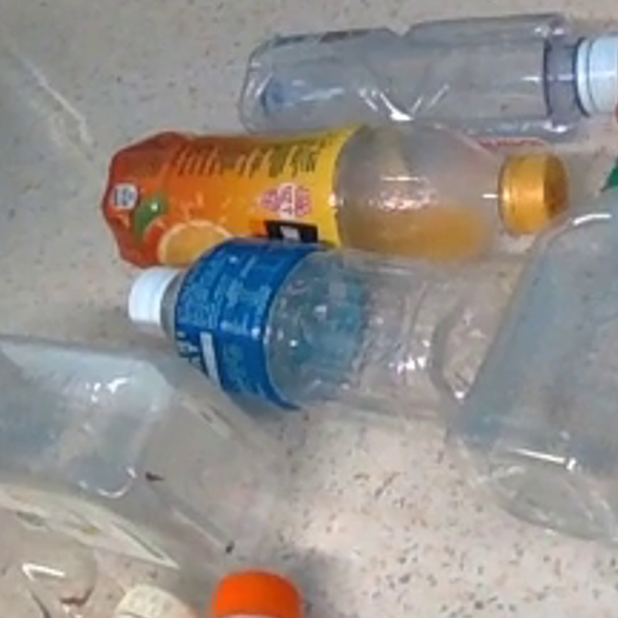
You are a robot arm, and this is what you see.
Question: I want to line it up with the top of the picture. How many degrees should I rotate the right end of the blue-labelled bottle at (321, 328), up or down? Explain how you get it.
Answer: Ends: right (511, 351); left (130, 305)
Result: Turn it 7 degrees up

